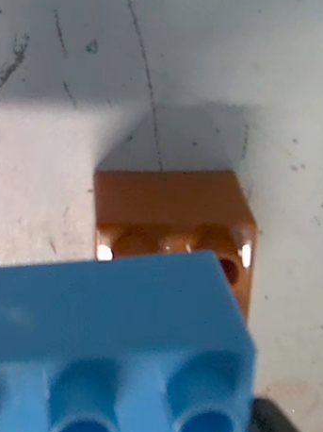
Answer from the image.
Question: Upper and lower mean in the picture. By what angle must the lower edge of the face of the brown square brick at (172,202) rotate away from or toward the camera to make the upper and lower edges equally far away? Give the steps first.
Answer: Normal (right, down, forward): (0.05, -0.81, -0.59)
Result: Turn it away from the camera by 55°

